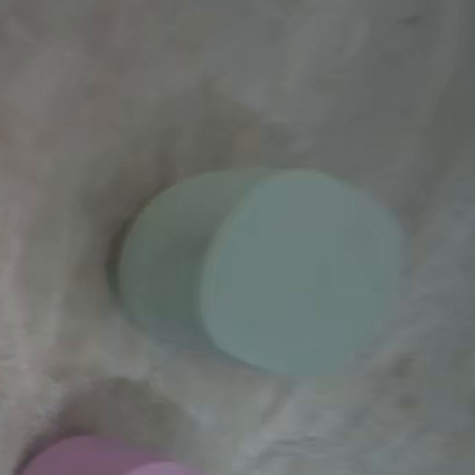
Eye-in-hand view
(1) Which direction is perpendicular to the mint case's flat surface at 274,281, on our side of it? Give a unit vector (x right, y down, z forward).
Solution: (0.81, 0.15, -0.57)
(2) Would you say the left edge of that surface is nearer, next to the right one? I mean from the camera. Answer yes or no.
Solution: yes
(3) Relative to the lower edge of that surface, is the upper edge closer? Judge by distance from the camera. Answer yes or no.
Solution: yes
